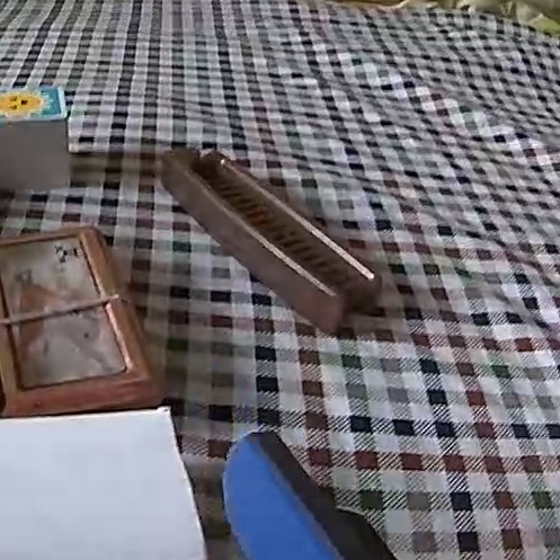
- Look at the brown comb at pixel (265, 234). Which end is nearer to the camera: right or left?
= The right end.
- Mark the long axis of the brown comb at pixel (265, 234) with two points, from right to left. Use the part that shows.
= (360, 320) and (167, 151)
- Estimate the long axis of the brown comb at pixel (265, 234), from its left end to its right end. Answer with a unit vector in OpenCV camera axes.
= (0.62, 0.56, -0.55)
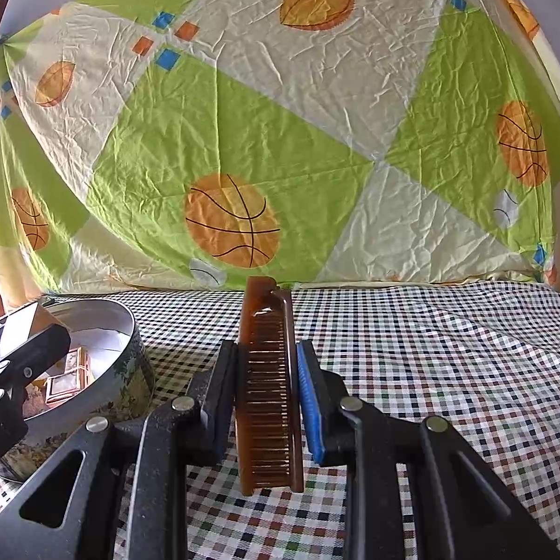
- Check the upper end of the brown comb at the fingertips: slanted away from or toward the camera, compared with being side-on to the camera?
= Away from the camera.
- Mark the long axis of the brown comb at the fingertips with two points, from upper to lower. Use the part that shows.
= (265, 276) and (269, 495)
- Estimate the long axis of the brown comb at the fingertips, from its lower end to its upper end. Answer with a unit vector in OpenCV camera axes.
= (-0.05, -0.80, 0.60)
